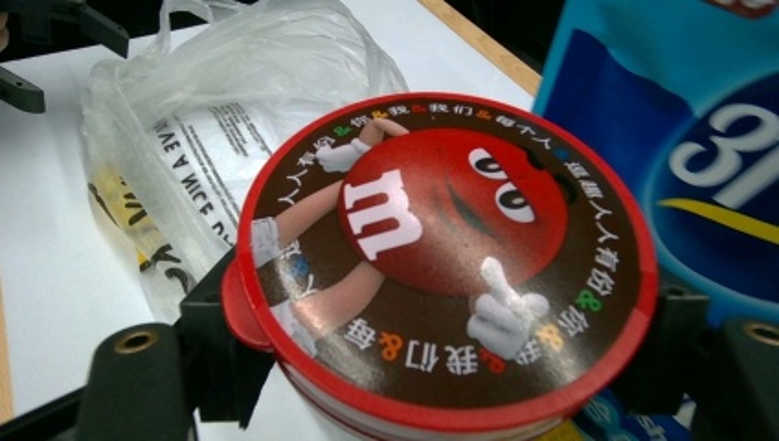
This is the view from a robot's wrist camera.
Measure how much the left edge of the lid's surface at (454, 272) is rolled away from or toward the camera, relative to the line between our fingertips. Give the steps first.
Normal (right, down, forward): (0.02, -0.56, -0.83)
Line between the fingertips: (1.00, 0.01, 0.01)
Result: toward the camera by 1°
